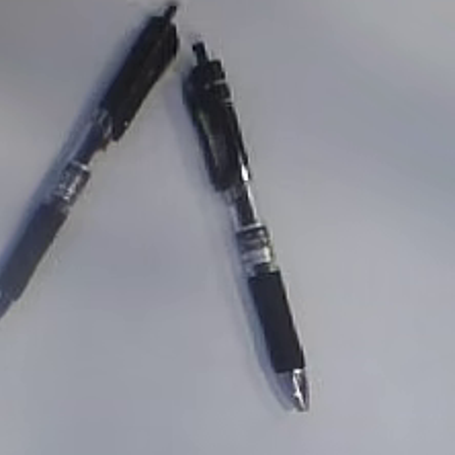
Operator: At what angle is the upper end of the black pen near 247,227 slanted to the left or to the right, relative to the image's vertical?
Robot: Left by 16°
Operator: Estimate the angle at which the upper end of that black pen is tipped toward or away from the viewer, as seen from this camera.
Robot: Away by 4°
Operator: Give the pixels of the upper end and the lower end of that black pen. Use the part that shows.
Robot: 194,44 and 302,411
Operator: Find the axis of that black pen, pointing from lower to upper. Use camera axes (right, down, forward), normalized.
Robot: [-0.28, -0.96, 0.06]
